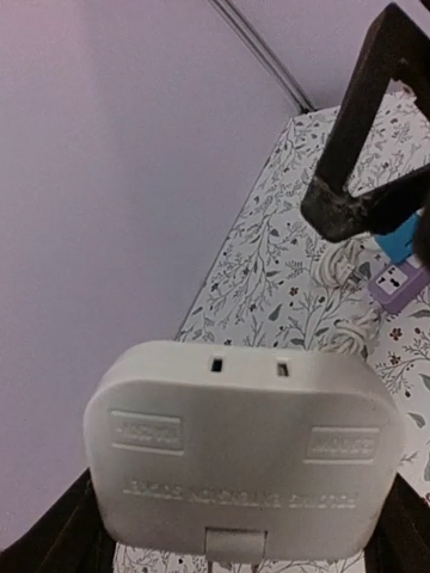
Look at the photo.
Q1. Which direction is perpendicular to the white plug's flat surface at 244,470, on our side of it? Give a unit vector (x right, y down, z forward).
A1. (-0.12, 0.23, -0.97)

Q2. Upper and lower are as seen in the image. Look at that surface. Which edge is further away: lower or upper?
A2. Lower

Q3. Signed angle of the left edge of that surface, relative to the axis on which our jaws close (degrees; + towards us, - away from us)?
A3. -4

